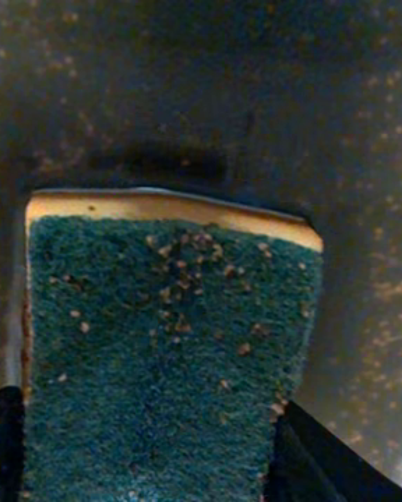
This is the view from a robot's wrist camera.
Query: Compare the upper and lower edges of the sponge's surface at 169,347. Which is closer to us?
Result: Upper
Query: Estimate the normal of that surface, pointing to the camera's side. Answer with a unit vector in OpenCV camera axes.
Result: (0.12, 0.13, -0.98)
